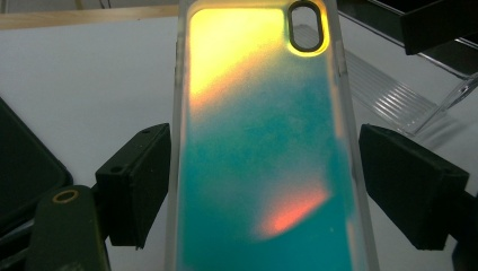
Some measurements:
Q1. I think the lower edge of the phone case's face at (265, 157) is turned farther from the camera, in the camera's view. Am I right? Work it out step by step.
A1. Normal (right, down, forward): (0.00, -0.28, -0.96)
Result: No.

